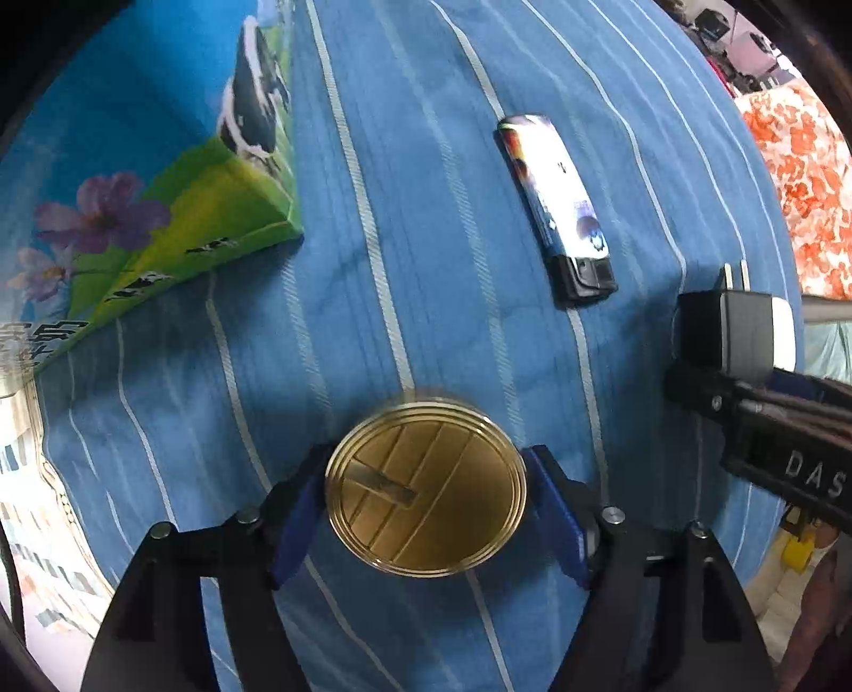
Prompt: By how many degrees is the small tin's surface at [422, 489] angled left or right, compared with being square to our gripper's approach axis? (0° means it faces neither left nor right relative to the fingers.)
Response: Right by 1 deg

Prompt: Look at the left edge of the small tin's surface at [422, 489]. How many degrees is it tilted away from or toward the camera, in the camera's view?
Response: Toward by 1 deg

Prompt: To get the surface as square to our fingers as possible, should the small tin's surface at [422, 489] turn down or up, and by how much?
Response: Turn it down by 16 deg

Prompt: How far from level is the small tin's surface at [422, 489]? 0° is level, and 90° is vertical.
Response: 3 deg

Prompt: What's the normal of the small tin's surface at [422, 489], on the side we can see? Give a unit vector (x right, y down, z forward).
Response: x=0.03, y=-0.05, z=-1.00

